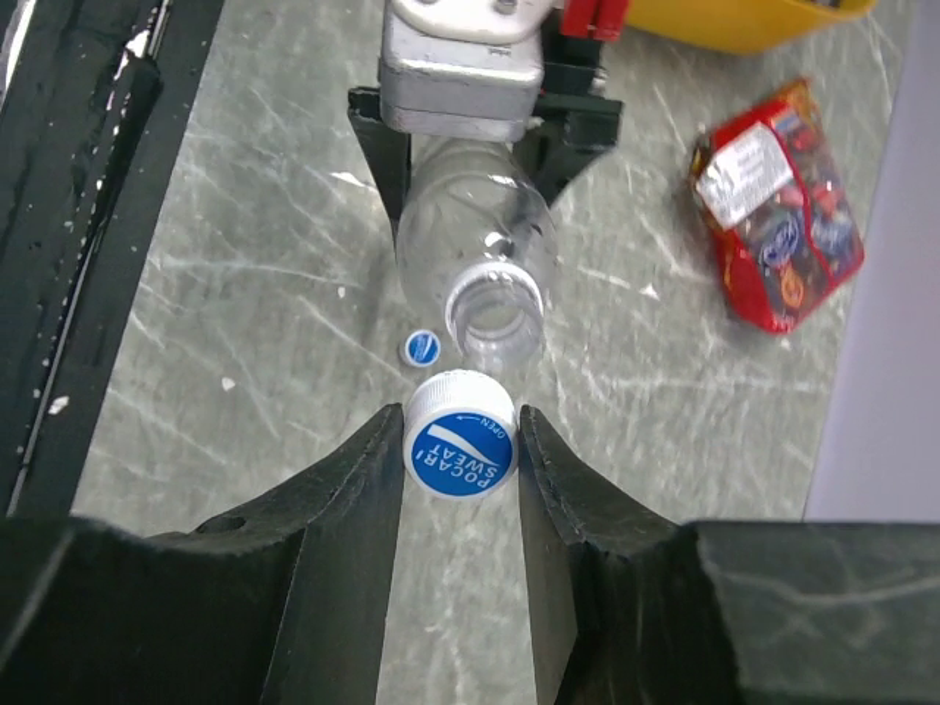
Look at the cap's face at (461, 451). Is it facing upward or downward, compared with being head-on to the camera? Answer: Downward
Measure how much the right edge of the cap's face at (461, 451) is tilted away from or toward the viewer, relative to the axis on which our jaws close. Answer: 3 degrees away from the viewer
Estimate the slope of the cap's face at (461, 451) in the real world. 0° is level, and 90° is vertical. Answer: 27 degrees
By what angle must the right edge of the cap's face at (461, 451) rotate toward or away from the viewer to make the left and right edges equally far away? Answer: Turn it 1 degree toward the viewer
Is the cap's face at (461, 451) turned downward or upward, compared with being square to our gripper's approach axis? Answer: Upward
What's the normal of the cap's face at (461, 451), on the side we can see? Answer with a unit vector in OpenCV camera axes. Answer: [0.03, 0.37, -0.93]
